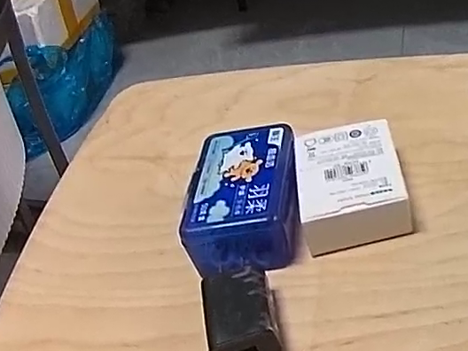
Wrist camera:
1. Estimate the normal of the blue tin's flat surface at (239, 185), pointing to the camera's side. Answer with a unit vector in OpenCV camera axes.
(-0.27, -0.78, -0.56)
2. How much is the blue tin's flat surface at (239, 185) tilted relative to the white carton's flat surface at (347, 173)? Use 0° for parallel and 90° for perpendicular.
1 degree.
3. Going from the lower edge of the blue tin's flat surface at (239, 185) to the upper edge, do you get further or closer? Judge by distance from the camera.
Further.
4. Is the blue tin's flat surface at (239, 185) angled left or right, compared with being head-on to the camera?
Left.
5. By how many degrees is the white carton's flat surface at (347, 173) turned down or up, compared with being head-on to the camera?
52 degrees up.
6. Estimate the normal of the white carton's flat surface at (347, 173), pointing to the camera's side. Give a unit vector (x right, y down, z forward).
(-0.27, -0.77, -0.58)
